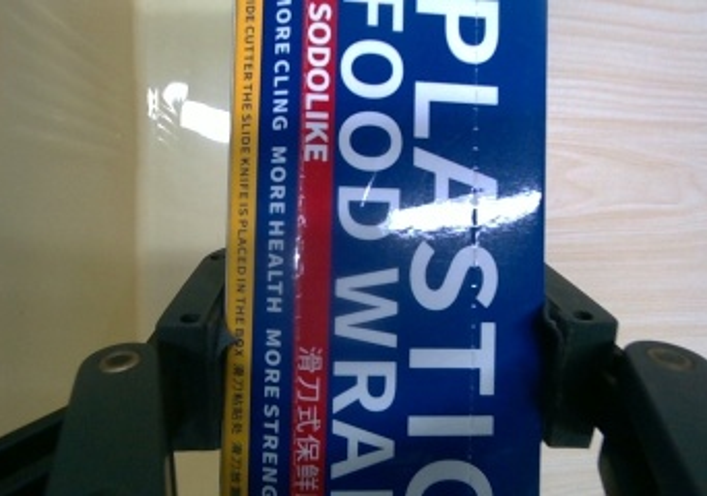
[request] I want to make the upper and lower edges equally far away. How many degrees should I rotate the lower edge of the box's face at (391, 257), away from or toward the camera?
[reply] turn it 2° away from the camera
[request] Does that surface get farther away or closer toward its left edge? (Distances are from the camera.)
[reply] closer
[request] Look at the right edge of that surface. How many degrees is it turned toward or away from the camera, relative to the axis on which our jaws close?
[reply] 1° away
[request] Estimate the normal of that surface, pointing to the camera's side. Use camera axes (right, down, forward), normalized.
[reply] x=0.09, y=-0.05, z=-0.99
